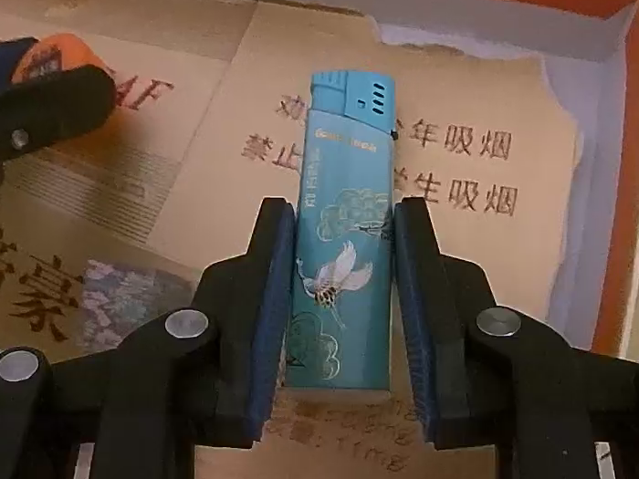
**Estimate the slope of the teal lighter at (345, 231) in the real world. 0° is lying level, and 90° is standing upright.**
4 degrees

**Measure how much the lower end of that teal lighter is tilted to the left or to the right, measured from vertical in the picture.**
2 degrees left

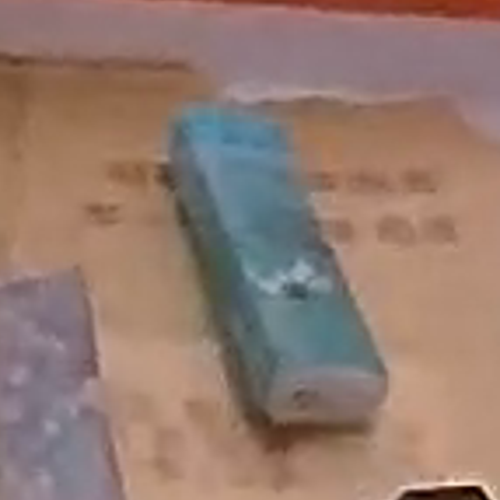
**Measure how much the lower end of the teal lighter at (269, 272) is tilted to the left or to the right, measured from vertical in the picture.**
20 degrees right

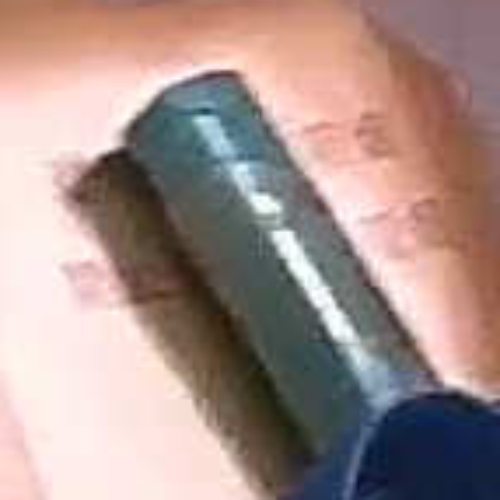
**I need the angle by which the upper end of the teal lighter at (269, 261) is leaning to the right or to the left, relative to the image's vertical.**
29 degrees left

